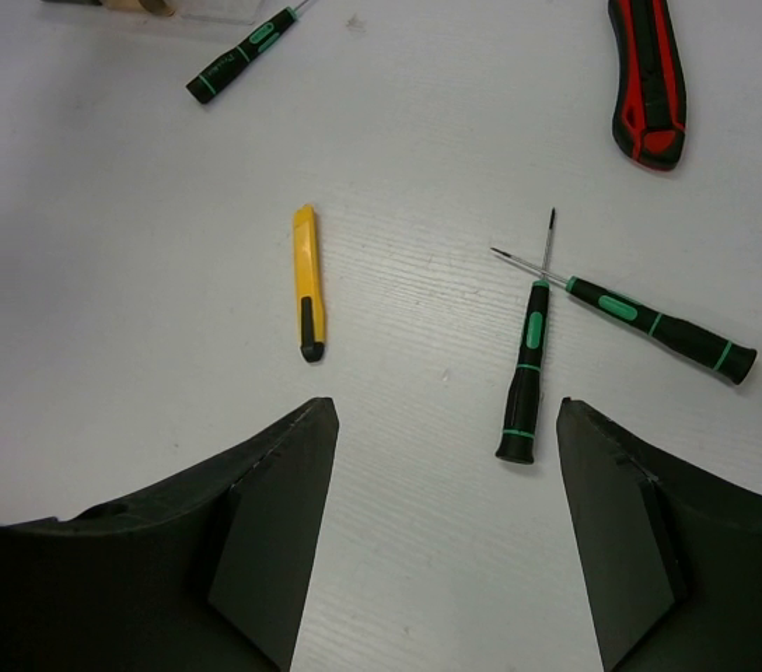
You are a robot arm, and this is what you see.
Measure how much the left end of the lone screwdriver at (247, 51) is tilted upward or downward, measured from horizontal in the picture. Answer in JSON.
{"direction": "down", "degrees": 39}
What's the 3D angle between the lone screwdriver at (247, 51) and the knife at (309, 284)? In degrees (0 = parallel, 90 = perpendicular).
55 deg
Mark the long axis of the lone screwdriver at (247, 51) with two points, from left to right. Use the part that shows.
(192, 95) and (301, 8)
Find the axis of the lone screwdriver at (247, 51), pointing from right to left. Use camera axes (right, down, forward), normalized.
(-0.73, 0.68, -0.04)
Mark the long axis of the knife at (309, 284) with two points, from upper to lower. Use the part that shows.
(302, 205) and (315, 361)
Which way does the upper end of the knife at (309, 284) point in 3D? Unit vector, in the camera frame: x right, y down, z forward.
(-0.11, -0.94, 0.32)
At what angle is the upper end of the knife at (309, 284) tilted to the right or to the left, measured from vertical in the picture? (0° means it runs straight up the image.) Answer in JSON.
{"direction": "left", "degrees": 4}
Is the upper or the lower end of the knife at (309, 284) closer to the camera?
lower
